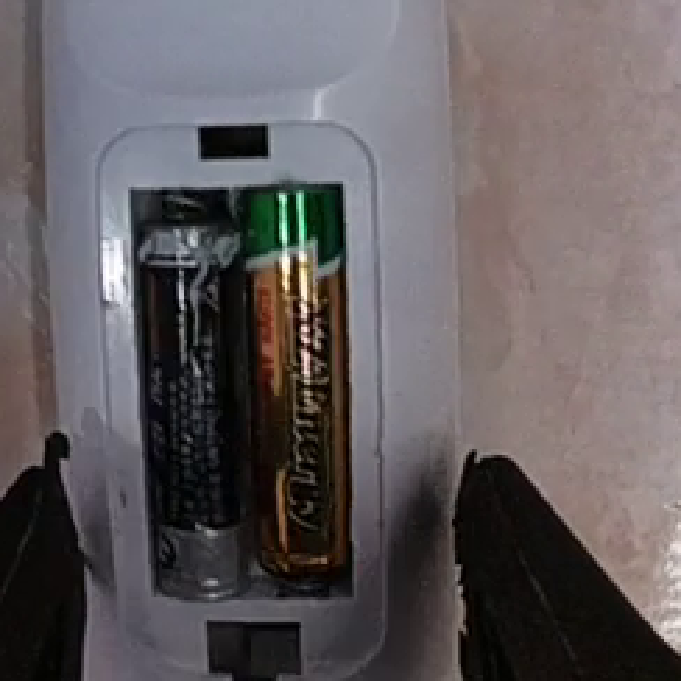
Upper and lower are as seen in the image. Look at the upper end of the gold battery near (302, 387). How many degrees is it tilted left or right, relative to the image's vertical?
1° left
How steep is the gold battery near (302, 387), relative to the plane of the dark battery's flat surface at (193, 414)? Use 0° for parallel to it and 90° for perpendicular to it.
0°
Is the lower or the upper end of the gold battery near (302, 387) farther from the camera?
lower
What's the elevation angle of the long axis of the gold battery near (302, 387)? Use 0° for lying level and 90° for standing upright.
0°
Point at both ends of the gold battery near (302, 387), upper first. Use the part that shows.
(298, 189) and (305, 585)
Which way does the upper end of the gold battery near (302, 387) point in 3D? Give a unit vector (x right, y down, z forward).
(-0.02, -0.97, -0.23)
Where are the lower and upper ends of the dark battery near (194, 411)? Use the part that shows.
(200, 598) and (191, 223)
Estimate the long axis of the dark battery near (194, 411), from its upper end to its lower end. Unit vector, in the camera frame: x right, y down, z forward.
(0.01, 0.97, 0.23)
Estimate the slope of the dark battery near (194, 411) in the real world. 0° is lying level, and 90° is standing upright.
0°
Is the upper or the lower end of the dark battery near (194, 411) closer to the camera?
upper
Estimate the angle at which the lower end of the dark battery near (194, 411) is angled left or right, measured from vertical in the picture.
1° right
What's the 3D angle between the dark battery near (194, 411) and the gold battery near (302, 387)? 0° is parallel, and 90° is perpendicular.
1°
